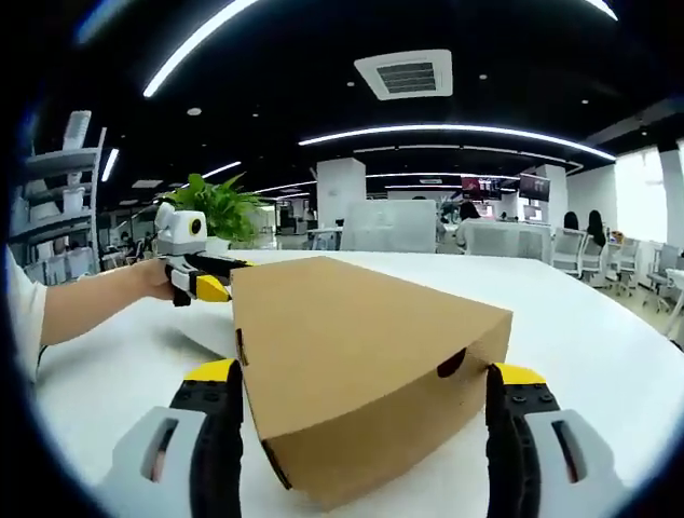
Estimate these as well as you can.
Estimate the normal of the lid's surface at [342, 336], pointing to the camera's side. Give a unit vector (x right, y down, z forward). x=-0.05, y=-0.98, z=-0.18
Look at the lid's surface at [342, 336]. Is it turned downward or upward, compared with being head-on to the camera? up
